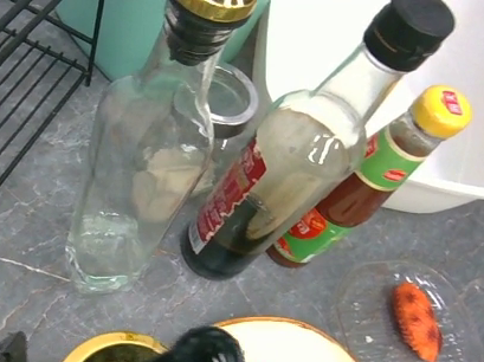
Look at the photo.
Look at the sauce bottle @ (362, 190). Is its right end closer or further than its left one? Closer.
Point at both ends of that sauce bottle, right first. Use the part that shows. (461, 93) and (281, 268)
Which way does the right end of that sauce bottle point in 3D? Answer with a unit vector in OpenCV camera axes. (0.40, -0.63, -0.67)
